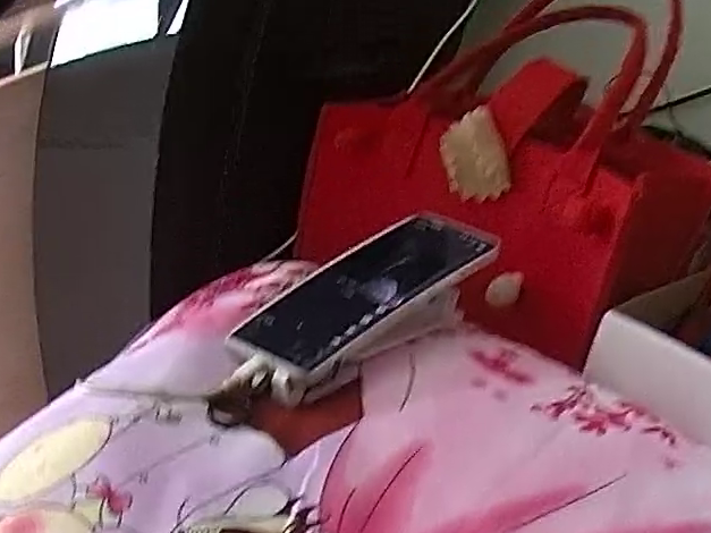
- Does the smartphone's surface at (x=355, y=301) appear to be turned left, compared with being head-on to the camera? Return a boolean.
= True
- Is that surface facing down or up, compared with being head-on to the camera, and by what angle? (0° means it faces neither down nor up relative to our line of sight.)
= 55 degrees up
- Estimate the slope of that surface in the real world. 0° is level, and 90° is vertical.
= 13 degrees
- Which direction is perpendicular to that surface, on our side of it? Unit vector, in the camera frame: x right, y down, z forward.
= x=-0.08, y=-0.84, z=-0.54
